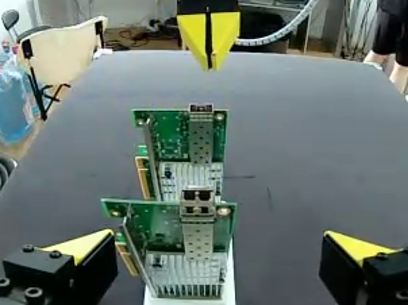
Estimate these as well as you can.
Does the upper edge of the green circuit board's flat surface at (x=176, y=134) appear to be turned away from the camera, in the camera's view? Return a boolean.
False

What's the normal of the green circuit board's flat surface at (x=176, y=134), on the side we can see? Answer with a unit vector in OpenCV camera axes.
x=-0.07, y=0.61, z=-0.79

